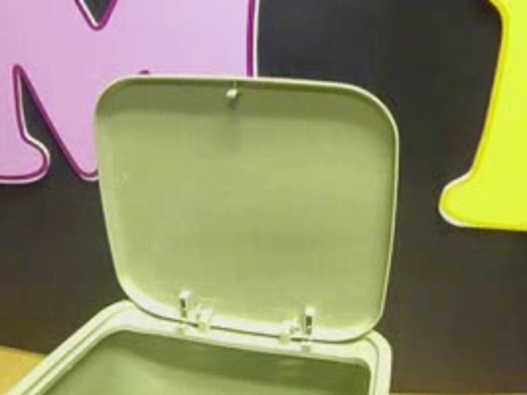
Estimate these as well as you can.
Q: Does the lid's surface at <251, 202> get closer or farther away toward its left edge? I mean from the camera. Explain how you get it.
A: Normal (right, down, forward): (-0.28, 0.40, -0.87)
Result: farther away
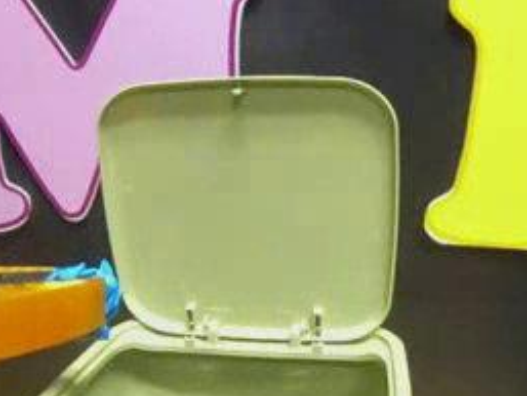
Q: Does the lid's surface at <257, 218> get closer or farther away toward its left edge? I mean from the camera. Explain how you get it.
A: Normal (right, down, forward): (-0.18, 0.28, -0.94)
Result: farther away
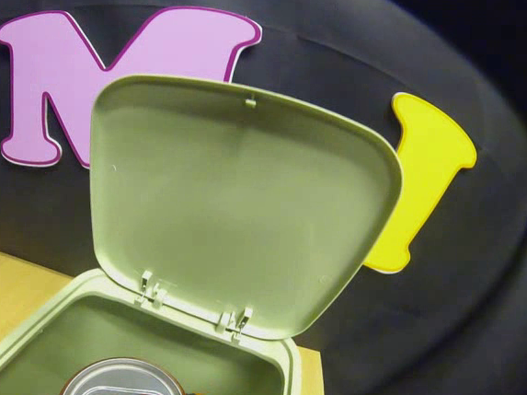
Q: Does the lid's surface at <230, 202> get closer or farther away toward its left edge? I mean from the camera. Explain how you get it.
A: Normal (right, down, forward): (-0.11, 0.35, -0.93)
Result: farther away
